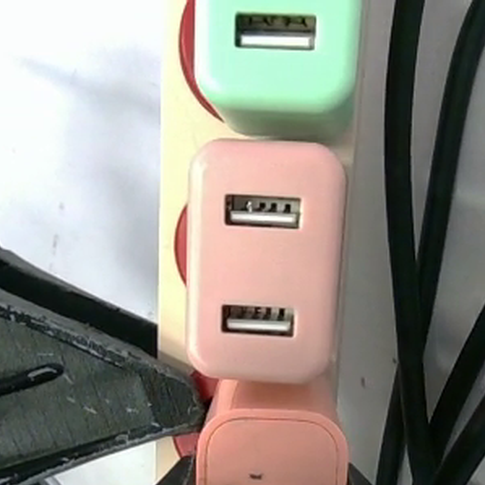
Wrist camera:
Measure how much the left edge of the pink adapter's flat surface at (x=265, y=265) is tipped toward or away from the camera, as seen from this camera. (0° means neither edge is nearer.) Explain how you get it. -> Normal (right, down, forward): [-0.09, 0.05, -0.99]
Result: away by 3°
